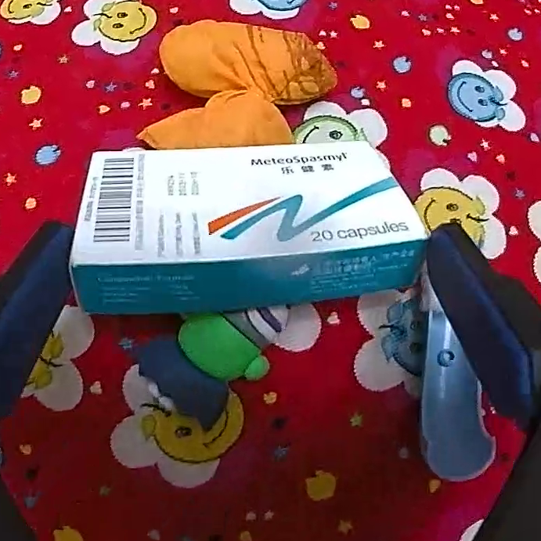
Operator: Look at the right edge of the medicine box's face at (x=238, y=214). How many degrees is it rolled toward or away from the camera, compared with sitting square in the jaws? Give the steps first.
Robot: Normal (right, down, forward): [0.07, -0.63, -0.77]
Line between the fingertips: [1.00, 0.00, 0.04]
Result: away by 3°
